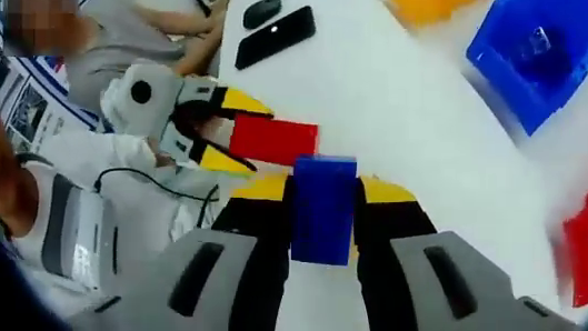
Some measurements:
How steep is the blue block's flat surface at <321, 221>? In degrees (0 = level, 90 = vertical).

32 degrees

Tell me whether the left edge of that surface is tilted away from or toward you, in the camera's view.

away

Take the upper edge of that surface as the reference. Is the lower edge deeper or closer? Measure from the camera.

deeper

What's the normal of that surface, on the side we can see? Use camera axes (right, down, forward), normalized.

x=-0.25, y=0.21, z=-0.95

